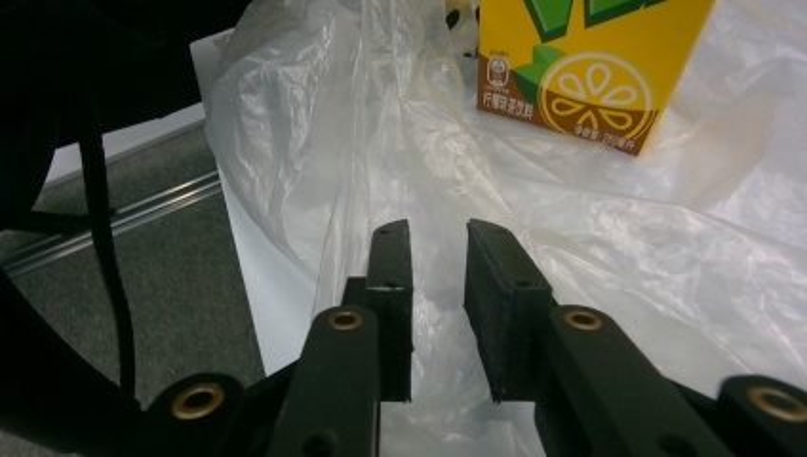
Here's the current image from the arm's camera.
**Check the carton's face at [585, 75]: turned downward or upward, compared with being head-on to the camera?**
Down.

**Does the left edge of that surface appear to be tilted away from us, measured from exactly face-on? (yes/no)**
Yes.

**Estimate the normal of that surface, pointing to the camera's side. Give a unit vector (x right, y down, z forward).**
(-0.54, 0.69, -0.48)

